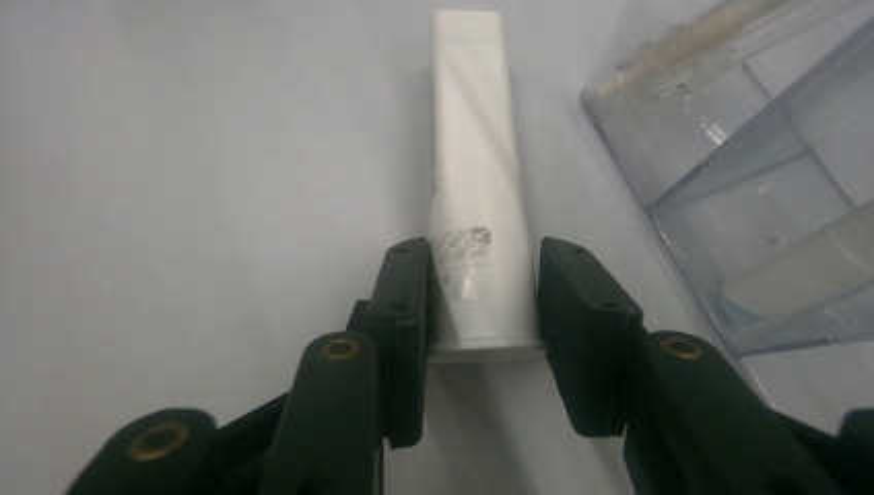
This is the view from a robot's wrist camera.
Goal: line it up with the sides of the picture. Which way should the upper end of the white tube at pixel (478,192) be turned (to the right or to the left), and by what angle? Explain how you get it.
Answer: Ends: upper (465,8); lower (489,361)
Result: Turn it 4 degrees right.
